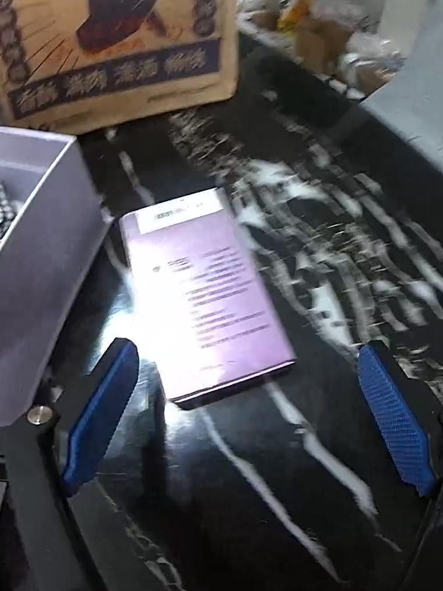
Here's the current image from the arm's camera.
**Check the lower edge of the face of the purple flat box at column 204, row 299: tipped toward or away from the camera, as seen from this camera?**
Toward the camera

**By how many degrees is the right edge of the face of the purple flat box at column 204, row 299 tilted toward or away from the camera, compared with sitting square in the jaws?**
Away from the camera by 2 degrees

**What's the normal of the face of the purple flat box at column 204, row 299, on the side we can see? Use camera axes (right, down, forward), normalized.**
[-0.01, -0.41, -0.91]

